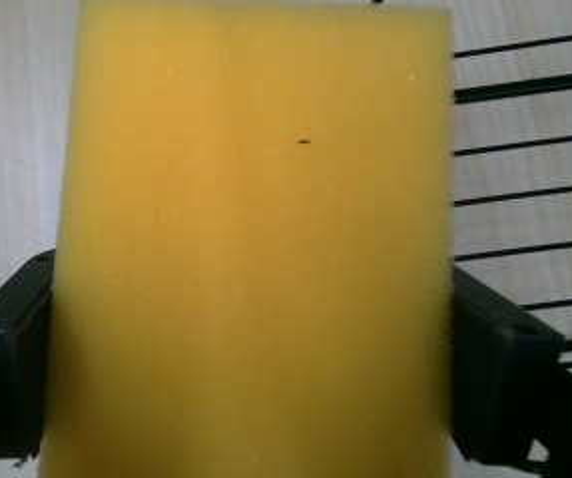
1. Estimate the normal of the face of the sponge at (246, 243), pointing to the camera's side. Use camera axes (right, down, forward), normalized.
(0.21, -0.05, -0.98)
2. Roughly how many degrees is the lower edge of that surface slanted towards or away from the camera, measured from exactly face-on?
2° towards.
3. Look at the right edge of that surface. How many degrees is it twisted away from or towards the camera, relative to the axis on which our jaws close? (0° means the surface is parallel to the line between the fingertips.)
1° towards.
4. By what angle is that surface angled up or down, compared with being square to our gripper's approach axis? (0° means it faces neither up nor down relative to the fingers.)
21° up.
